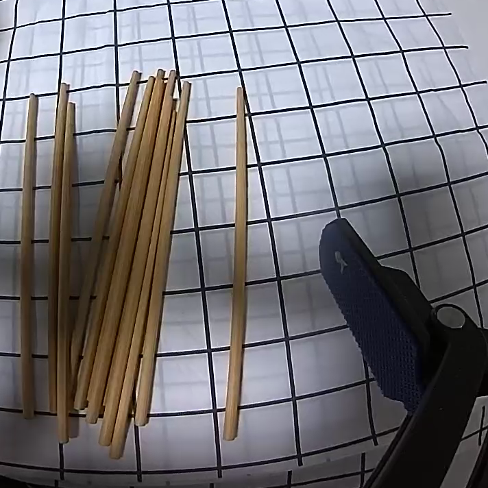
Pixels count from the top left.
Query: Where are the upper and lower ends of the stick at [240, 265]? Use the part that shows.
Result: [239, 86] and [229, 440]
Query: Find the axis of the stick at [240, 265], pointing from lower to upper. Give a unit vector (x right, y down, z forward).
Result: x=0.00, y=-0.98, z=0.21
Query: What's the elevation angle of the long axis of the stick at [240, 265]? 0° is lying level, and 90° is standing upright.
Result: 0°
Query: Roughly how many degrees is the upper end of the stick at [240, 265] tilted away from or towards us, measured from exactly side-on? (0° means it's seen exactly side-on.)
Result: away by 11°
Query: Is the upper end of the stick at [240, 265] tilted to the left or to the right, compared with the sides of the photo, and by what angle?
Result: right by 2°
